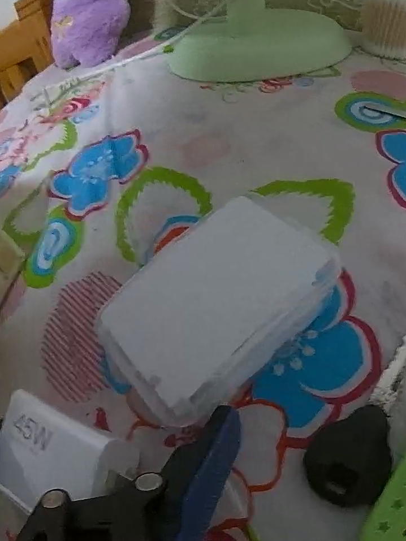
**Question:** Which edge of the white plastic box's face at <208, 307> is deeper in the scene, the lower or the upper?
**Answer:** Upper

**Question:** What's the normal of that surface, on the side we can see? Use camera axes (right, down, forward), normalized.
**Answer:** [-0.26, -0.52, -0.81]

